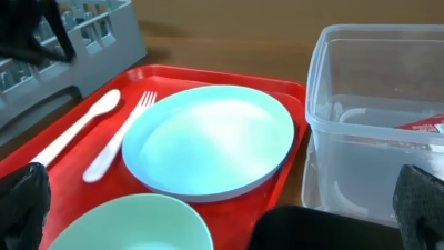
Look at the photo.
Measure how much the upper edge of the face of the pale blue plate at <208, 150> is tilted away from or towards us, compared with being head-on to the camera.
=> away from us by 49 degrees
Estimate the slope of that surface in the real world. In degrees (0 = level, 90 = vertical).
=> 2 degrees
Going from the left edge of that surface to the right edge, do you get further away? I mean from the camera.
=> no
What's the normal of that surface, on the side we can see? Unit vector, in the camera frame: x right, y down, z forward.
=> (-0.12, -0.79, -0.60)
